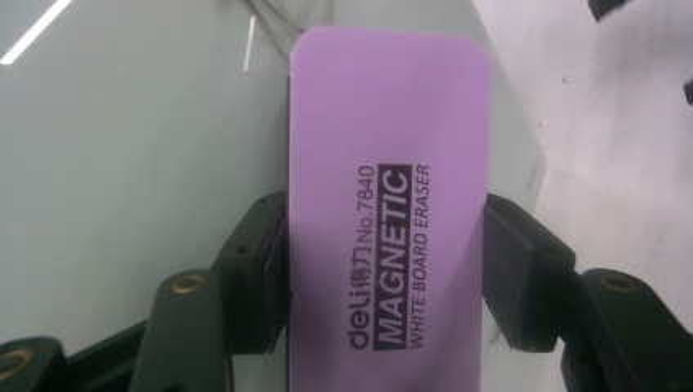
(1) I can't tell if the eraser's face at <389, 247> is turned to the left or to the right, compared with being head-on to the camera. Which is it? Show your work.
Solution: Normal (right, down, forward): (0.12, 0.00, -0.99)
Result: Right.
